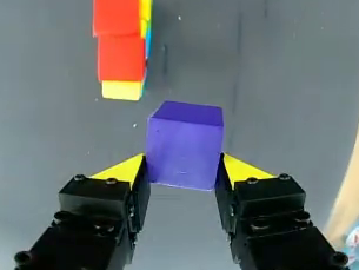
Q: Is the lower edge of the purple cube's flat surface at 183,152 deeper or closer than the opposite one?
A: deeper
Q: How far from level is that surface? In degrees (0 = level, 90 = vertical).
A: 11°
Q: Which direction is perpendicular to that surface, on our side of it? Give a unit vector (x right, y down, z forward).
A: [-0.12, 0.37, -0.92]
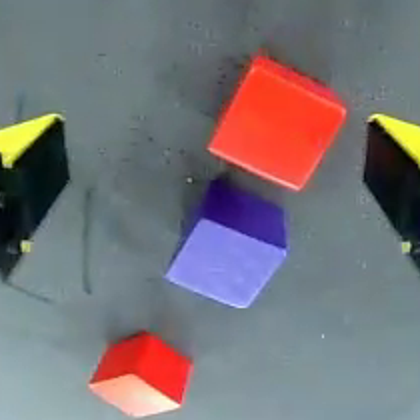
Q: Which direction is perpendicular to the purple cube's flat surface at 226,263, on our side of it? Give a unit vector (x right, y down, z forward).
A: [-0.10, 0.45, -0.89]
